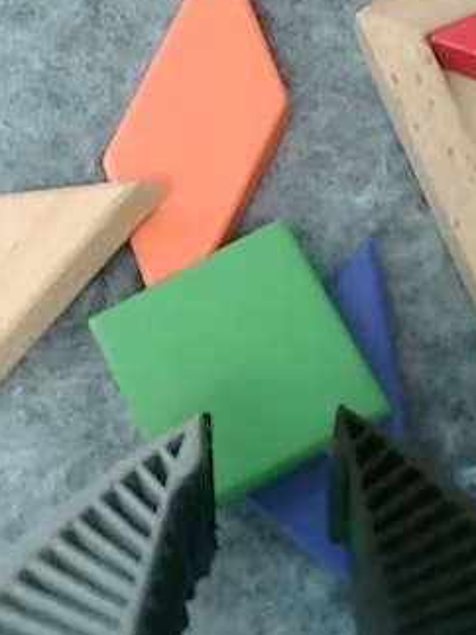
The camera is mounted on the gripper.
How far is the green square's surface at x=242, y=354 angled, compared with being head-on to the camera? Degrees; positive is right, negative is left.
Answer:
-9
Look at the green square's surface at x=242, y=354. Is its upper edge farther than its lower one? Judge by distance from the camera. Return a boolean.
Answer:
true
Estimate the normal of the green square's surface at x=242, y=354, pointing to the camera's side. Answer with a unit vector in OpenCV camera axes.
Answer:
[-0.16, -0.22, -0.96]
